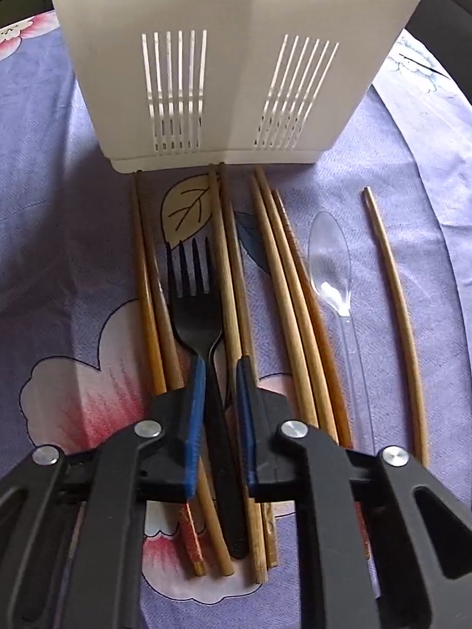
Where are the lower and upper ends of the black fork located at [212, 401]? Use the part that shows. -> [240, 558] and [188, 240]
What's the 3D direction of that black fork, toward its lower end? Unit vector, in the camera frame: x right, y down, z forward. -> (0.17, 0.97, -0.17)
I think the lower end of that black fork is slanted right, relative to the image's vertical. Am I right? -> Yes
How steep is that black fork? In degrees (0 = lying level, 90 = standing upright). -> 0 degrees
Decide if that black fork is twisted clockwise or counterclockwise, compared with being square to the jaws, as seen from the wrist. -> Counterclockwise
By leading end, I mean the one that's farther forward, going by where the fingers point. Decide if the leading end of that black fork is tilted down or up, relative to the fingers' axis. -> Up
